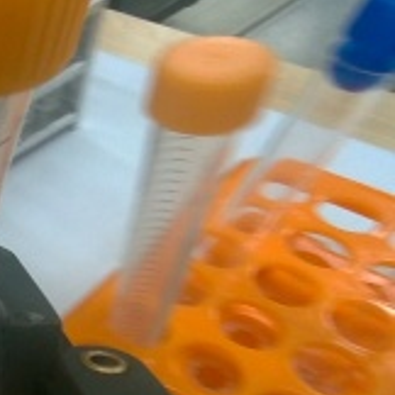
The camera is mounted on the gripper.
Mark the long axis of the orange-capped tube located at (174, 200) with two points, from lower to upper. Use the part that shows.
(131, 341) and (224, 37)
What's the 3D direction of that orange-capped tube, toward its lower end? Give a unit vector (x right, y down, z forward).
x=-0.20, y=0.75, z=0.64
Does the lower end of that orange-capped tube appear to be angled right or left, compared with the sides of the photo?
Left
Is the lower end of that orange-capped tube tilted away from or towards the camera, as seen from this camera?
Away from the camera
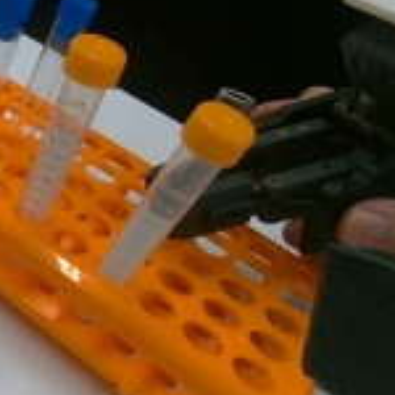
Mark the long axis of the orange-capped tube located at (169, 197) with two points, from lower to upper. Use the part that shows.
(107, 279) and (236, 108)
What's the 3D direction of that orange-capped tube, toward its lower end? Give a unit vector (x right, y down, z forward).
x=-0.50, y=0.67, z=0.54
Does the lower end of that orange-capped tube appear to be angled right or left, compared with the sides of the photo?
Left
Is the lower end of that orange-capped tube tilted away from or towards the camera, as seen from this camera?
Away from the camera
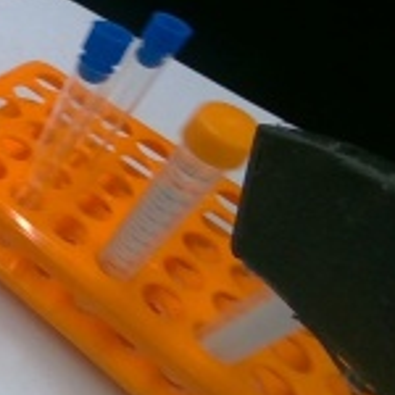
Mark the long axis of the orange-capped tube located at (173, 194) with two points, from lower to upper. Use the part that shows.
(108, 273) and (242, 110)
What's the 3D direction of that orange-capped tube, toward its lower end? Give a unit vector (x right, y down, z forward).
x=-0.48, y=0.61, z=0.62
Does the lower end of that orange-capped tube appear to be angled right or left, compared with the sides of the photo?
Left
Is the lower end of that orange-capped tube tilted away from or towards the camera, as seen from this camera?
Away from the camera
